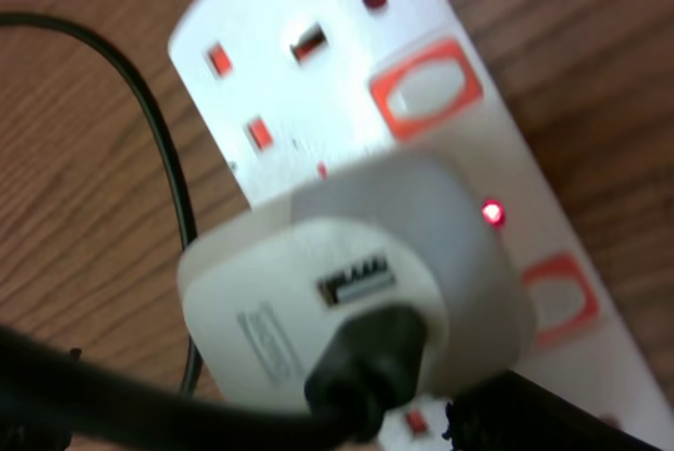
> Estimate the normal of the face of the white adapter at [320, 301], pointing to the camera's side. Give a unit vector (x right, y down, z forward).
[-0.26, 0.21, -0.94]
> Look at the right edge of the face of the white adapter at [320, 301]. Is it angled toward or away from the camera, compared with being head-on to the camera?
Toward the camera
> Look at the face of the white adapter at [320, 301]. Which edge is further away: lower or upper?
The lower edge
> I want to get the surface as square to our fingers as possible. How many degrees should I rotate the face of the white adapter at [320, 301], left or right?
Turn it right by 24 deg
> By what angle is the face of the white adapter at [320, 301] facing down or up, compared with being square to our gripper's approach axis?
Up by 11 deg
